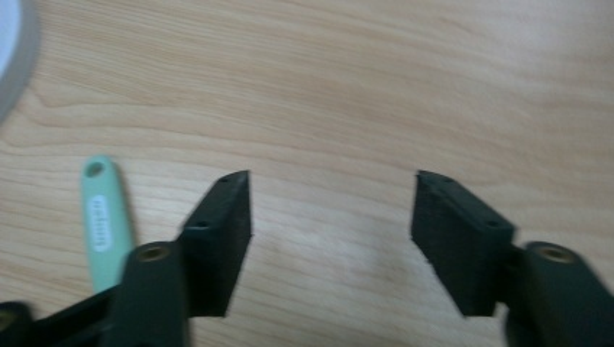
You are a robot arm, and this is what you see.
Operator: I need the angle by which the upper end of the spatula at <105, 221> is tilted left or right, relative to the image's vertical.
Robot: left by 6 deg
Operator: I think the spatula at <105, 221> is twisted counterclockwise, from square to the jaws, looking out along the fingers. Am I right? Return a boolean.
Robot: true
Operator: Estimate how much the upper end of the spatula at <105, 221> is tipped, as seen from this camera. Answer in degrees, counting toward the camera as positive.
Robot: -27
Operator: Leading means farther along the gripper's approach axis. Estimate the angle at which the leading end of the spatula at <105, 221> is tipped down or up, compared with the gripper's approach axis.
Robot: up by 45 deg
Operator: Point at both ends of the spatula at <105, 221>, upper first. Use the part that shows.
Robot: <98, 155> and <113, 288>
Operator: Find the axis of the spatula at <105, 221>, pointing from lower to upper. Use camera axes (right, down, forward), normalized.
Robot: (-0.36, -0.83, 0.42)
